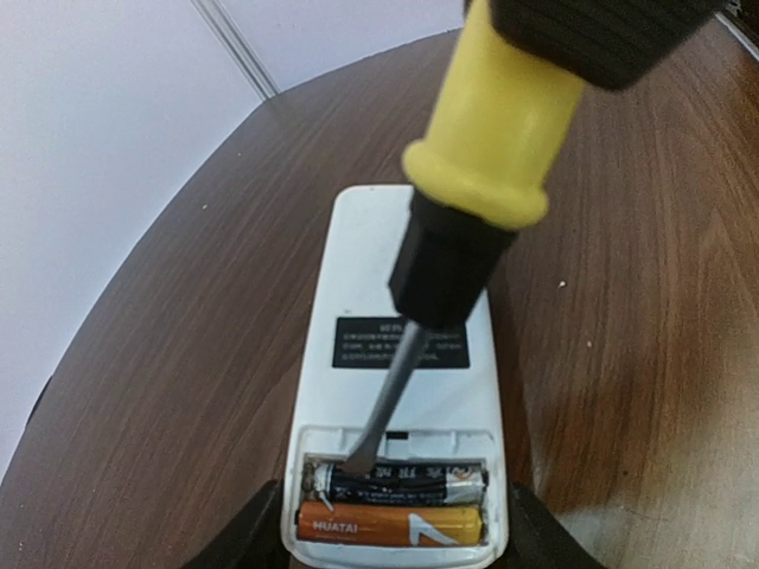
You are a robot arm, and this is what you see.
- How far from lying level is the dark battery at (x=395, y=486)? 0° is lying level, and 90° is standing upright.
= 24 deg.
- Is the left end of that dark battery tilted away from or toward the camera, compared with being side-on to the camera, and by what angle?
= 1 deg away.
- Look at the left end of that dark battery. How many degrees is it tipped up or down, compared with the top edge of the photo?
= 1 deg down.
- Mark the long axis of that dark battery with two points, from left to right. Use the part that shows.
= (x=303, y=484) and (x=486, y=481)
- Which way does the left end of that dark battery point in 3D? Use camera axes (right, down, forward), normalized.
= x=-1.00, y=0.02, z=0.05
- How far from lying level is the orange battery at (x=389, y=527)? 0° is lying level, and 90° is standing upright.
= 27 deg.
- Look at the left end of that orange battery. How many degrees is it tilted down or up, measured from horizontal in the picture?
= 2 deg up.
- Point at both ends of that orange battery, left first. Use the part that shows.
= (x=297, y=519) and (x=482, y=527)
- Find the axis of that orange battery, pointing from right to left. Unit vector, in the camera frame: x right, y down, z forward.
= x=-1.00, y=-0.04, z=0.04
